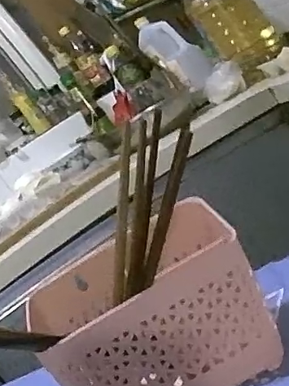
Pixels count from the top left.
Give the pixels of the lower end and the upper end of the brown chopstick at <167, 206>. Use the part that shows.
<145, 289> and <188, 124>
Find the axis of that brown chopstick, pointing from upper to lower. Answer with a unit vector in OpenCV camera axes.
(-0.21, 0.91, 0.37)
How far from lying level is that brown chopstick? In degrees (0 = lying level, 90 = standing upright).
46°
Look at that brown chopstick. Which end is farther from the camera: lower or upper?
lower
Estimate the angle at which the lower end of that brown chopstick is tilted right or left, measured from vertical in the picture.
15° left
